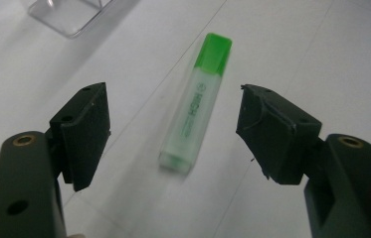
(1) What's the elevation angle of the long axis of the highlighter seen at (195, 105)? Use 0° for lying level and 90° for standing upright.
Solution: 1 degree
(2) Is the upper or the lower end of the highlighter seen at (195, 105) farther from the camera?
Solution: Upper
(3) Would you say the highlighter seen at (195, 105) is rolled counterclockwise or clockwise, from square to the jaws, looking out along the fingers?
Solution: Clockwise
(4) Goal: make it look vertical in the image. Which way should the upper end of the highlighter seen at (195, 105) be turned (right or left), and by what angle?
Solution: Turn it 20 degrees left
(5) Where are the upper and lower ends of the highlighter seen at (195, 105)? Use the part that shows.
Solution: (220, 35) and (172, 171)
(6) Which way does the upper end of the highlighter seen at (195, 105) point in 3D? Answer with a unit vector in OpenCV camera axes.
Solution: [0.32, -0.87, 0.37]
